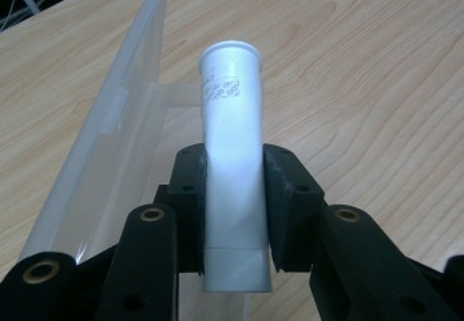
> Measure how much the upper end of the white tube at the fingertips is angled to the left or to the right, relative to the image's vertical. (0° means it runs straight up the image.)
2° left
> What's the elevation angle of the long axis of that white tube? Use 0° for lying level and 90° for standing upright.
17°
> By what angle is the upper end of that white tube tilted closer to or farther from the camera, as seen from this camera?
19° farther
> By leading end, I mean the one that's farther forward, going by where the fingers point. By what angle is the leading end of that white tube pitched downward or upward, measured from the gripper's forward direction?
56° up
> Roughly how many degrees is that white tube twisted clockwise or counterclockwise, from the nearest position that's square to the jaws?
0°
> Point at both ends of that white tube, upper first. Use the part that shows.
<229, 41> and <236, 291>
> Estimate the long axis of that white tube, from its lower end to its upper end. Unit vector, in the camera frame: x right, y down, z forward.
(-0.03, -0.96, 0.29)
